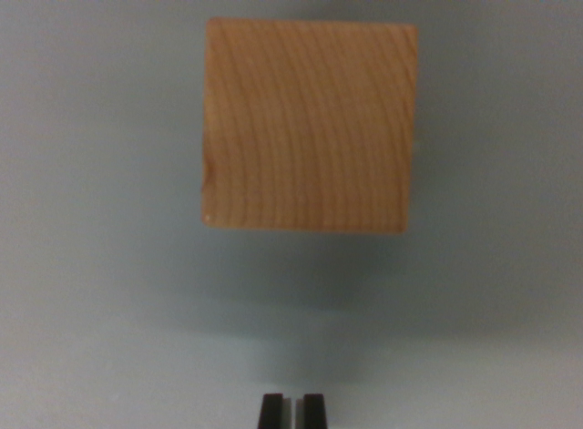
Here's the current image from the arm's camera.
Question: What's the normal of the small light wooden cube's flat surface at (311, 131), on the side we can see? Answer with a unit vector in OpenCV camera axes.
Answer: x=-0.02, y=0.04, z=-1.00

